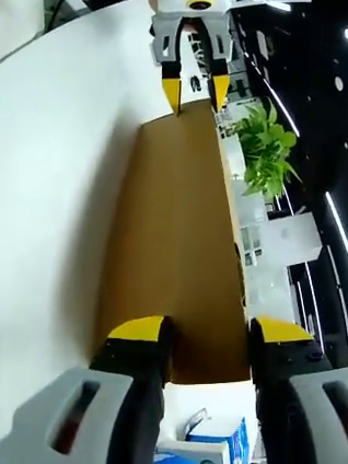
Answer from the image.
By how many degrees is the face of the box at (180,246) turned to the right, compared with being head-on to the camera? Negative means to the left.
-31
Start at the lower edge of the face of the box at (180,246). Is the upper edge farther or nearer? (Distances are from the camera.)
farther
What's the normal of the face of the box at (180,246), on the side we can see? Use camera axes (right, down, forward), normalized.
(-0.47, -0.52, -0.71)
